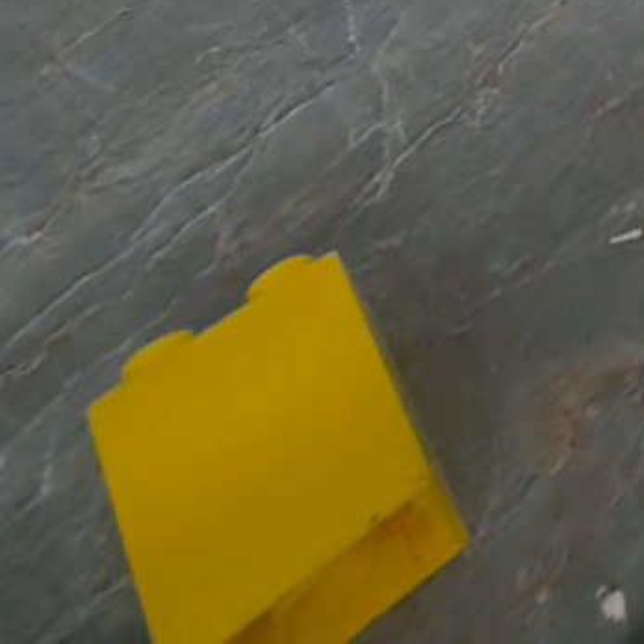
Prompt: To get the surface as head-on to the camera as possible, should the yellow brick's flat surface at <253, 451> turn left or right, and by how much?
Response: turn it right by 18 deg

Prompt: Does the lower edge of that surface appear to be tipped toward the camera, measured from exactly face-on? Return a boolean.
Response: true

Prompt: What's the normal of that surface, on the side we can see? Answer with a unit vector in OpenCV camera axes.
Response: [-0.26, -0.36, -0.89]

